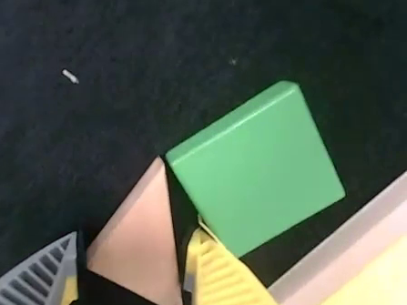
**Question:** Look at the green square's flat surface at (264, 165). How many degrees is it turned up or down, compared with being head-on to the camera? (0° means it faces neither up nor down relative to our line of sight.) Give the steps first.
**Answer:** Normal (right, down, forward): x=0.30, y=0.25, z=-0.92
Result: down by 18 deg

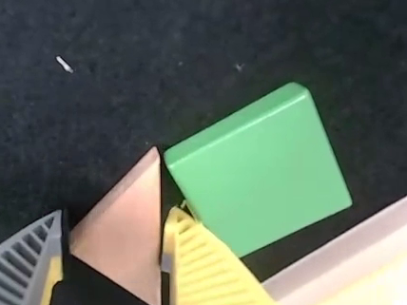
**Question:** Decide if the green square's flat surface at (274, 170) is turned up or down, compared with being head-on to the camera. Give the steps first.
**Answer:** Normal (right, down, forward): x=0.22, y=0.38, z=-0.90
Result: down

